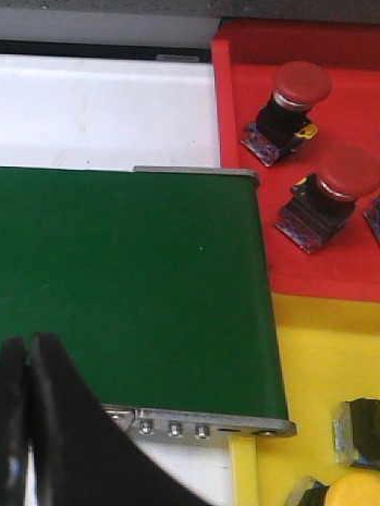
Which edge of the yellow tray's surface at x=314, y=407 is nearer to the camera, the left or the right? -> left
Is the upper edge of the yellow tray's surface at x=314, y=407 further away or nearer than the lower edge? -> further away
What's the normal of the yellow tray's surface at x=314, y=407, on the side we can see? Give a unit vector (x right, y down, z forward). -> (0.21, -0.44, -0.87)
